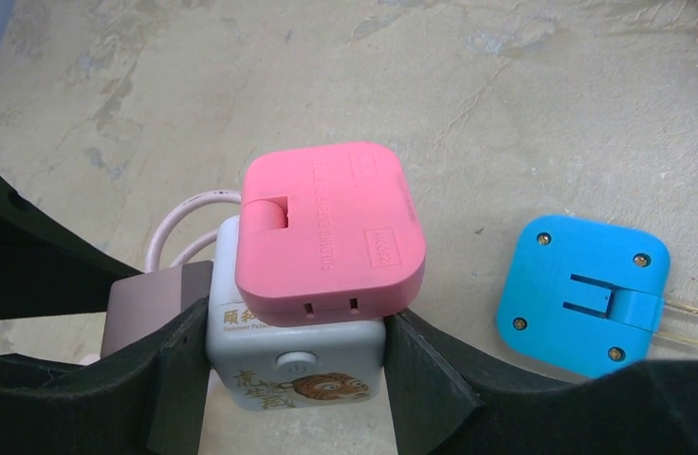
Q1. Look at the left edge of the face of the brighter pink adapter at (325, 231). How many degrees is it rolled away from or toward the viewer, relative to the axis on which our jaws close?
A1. Away by 9 degrees.

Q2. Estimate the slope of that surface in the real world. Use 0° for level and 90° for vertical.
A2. 31 degrees.

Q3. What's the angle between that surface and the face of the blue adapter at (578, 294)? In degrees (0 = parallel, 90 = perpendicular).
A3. 31 degrees.

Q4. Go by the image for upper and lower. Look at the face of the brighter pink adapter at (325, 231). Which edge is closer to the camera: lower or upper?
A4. Lower.

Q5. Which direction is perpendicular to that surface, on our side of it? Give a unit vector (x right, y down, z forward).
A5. (-0.08, -0.64, -0.76)

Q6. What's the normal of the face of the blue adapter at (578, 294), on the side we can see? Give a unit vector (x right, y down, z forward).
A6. (-0.37, -0.21, -0.91)

